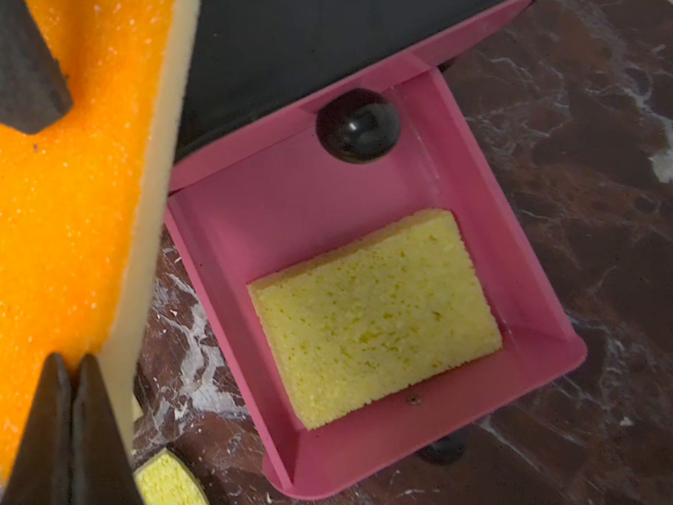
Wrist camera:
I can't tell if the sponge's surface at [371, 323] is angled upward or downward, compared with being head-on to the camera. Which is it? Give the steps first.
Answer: Normal (right, down, forward): x=0.51, y=0.16, z=-0.85
Result: downward
